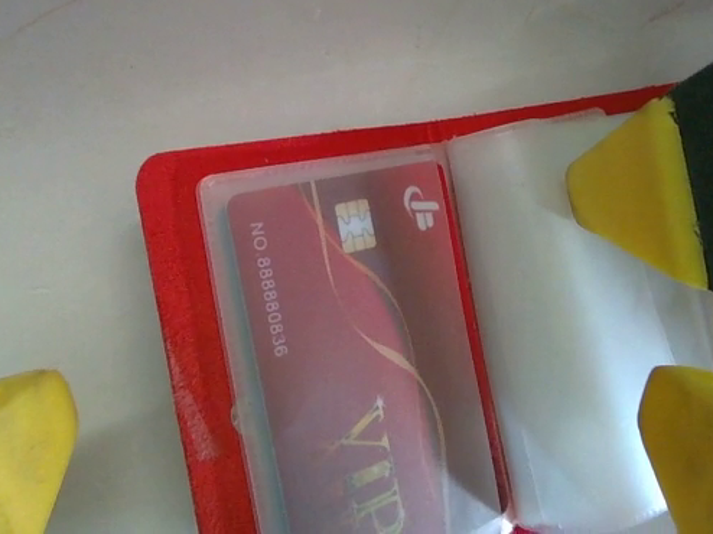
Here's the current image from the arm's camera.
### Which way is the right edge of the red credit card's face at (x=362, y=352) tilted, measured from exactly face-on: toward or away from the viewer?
away

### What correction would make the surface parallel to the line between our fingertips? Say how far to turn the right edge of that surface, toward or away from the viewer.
turn it toward the viewer by 26 degrees

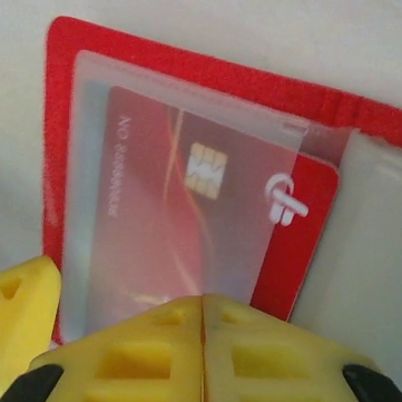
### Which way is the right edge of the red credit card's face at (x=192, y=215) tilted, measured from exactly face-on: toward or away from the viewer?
toward

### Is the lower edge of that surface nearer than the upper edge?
no

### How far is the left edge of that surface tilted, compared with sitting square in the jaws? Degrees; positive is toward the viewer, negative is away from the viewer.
-29

